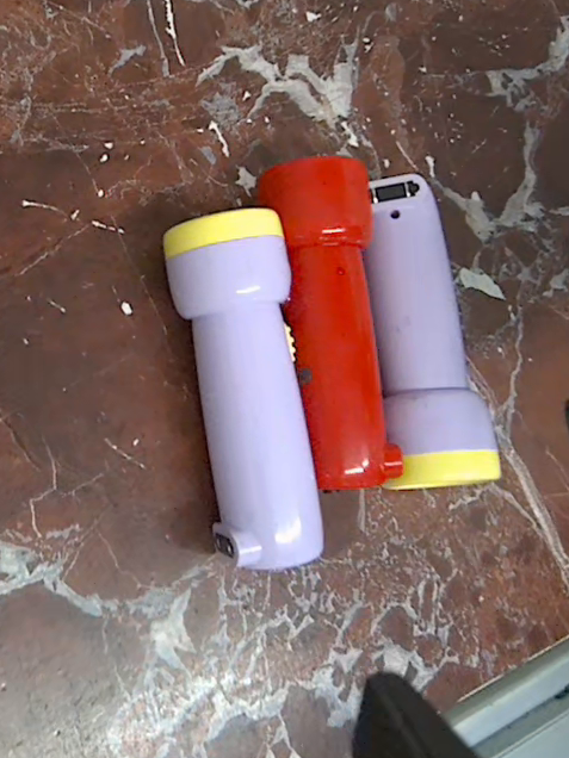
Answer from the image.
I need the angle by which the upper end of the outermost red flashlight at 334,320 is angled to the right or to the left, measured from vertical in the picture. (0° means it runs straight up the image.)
left by 5 degrees

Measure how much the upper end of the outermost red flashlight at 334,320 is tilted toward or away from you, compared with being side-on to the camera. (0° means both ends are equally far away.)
away by 5 degrees

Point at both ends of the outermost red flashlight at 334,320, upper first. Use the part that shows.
319,156 and 349,489

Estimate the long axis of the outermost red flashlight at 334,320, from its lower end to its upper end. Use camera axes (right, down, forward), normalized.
[-0.06, -1.00, 0.01]

